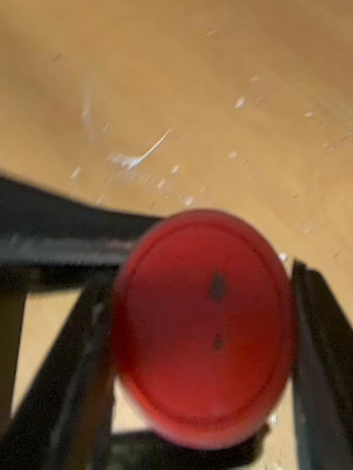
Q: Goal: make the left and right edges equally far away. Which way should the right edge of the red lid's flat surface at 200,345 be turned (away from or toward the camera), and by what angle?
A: turn it away from the camera by 3°
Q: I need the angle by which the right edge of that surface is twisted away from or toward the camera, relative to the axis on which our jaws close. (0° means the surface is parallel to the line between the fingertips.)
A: toward the camera by 5°
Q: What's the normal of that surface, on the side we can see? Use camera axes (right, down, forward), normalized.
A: x=-0.10, y=0.07, z=-0.99
